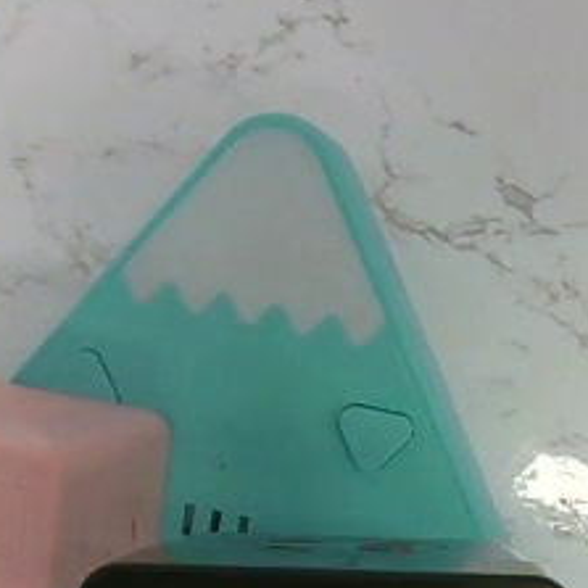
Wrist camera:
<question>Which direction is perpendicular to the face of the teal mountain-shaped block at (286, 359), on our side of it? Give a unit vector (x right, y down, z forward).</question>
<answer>[-0.16, -0.05, -0.99]</answer>
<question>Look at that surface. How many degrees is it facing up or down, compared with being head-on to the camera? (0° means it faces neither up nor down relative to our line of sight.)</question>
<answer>0 deg</answer>
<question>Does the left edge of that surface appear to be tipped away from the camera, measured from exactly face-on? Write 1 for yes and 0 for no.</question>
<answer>1</answer>
